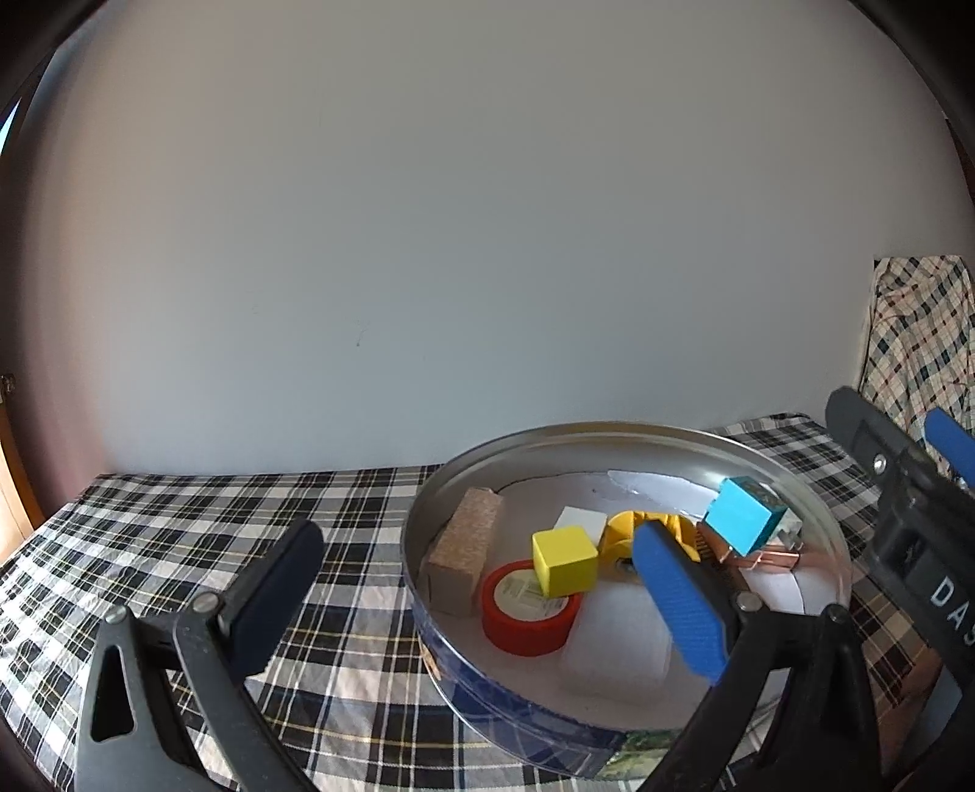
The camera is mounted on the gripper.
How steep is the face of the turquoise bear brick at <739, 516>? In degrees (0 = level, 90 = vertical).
75°
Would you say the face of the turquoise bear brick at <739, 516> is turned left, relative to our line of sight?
Yes
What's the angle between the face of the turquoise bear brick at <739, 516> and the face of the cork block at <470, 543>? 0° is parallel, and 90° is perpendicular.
85°
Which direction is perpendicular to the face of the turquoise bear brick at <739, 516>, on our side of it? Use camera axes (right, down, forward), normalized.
(-0.90, -0.08, -0.42)
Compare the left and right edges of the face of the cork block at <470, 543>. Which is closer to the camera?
Left
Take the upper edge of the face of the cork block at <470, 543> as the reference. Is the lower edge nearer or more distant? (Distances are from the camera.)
Nearer
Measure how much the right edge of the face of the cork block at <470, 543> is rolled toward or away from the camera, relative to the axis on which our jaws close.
Away by 7°
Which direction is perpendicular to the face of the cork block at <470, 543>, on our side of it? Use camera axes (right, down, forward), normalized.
(0.15, -0.92, -0.36)
